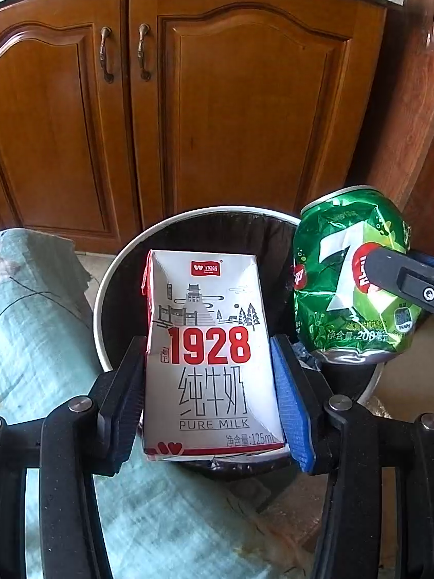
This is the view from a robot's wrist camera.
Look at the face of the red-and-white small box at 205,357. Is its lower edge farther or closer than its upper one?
closer
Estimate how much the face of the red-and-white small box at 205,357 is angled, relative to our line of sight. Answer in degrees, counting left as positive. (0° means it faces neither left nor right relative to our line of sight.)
-7
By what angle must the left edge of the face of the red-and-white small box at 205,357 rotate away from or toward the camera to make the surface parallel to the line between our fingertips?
turn it 7 degrees away from the camera
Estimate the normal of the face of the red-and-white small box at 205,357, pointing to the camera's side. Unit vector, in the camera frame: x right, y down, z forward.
x=0.15, y=-0.54, z=-0.83
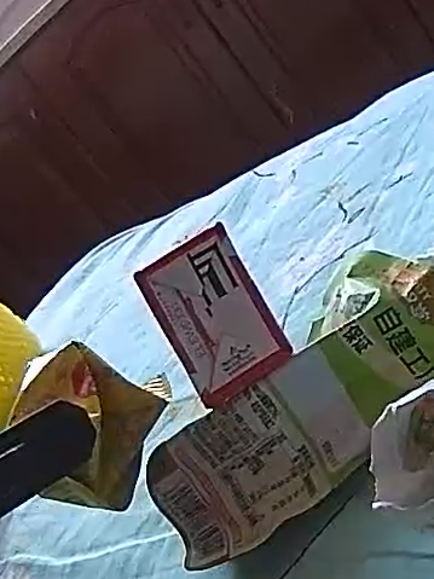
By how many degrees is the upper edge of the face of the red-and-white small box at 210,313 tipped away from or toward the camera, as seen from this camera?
5 degrees away from the camera
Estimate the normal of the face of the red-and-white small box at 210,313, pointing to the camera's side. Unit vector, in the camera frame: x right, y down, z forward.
x=-0.13, y=-0.13, z=-0.98
